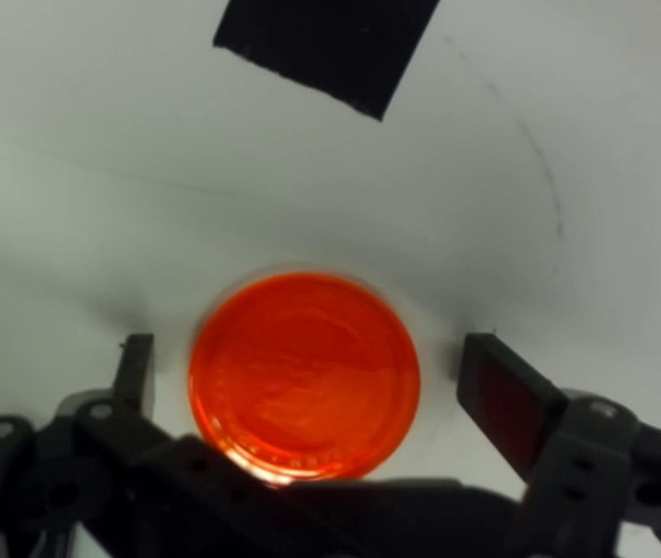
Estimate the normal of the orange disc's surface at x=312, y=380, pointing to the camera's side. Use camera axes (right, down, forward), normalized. (0.20, 0.12, -0.97)
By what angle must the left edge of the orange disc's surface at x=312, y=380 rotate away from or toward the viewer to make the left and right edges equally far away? turn it 10 deg away from the viewer
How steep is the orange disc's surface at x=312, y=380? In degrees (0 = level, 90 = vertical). 5 deg
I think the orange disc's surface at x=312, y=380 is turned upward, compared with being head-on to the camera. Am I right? no
